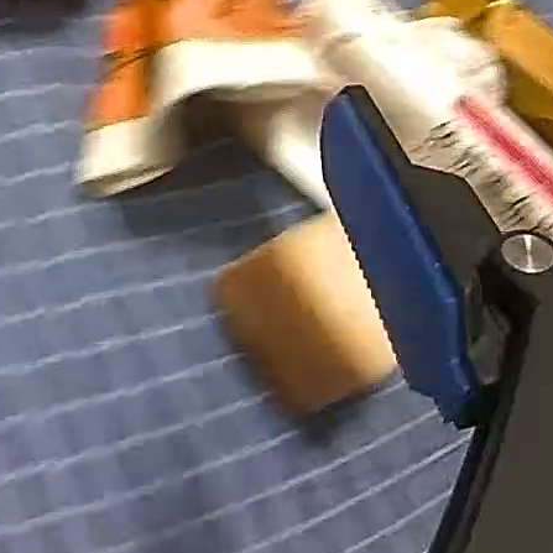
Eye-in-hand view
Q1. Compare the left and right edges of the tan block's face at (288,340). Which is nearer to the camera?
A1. the right edge

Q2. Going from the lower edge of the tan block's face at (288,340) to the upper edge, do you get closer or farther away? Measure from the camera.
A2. closer

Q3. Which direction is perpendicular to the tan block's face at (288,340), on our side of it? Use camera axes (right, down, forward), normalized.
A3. [-0.64, 0.41, -0.65]

